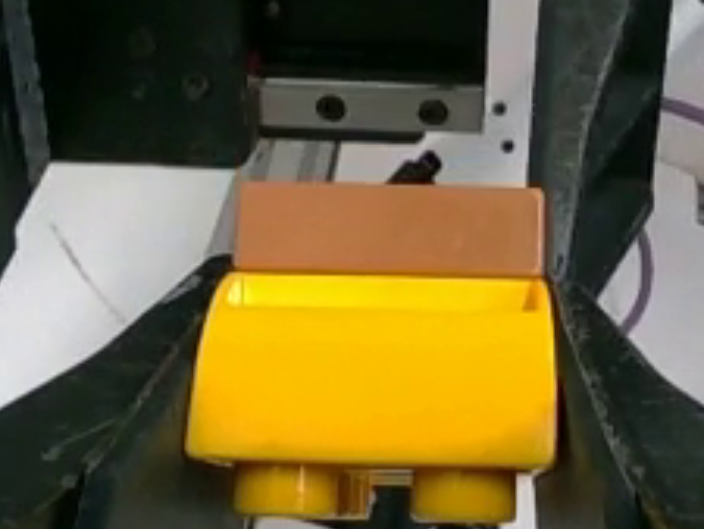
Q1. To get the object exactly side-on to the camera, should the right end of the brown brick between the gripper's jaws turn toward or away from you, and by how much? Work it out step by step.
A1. Ends: right (543,236); left (237,224)
Axis, left to right (right, down, forward): (0.99, 0.04, -0.09)
Result: turn it 4 degrees away from me

